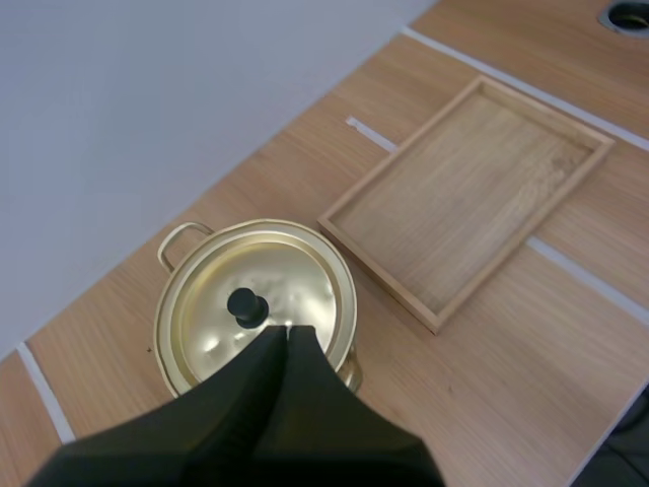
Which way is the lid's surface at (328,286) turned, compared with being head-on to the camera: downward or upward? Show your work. Normal (right, down, forward): x=-0.20, y=-0.47, z=-0.86
Result: Up.
